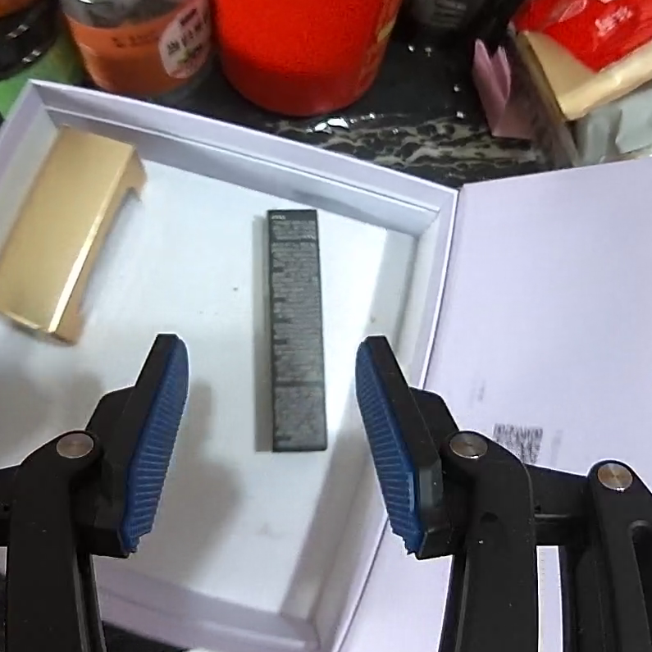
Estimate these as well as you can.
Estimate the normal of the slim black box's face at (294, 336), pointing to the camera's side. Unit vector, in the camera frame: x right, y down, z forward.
[0.11, -0.16, -0.98]
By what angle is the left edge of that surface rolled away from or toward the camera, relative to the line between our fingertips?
0°
